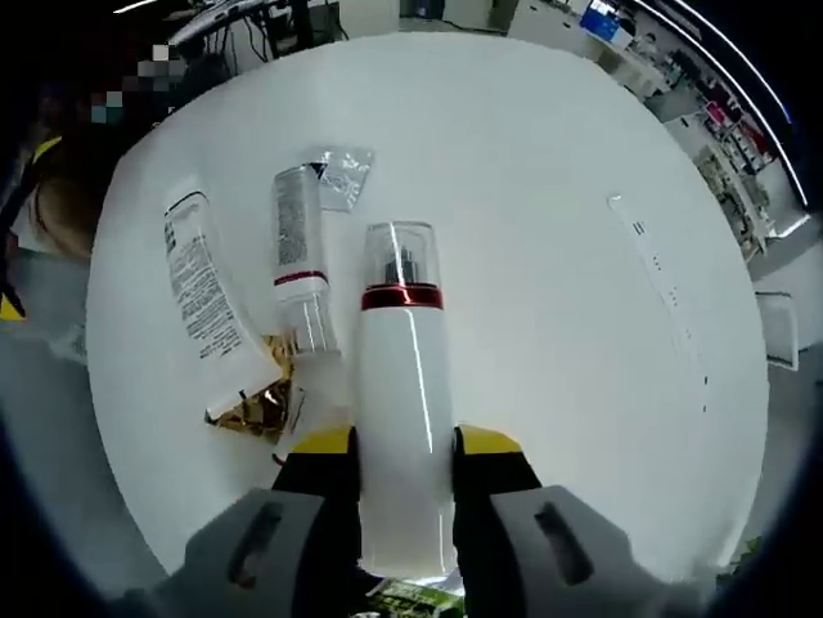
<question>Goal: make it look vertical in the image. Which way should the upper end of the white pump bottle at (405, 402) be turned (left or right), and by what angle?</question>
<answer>0°</answer>
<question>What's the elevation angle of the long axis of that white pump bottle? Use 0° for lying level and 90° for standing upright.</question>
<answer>8°</answer>
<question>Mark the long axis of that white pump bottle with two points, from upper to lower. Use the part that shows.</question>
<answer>(405, 220) and (406, 579)</answer>
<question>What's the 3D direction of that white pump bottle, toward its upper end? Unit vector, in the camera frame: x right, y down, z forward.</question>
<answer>(-0.01, -0.92, 0.39)</answer>
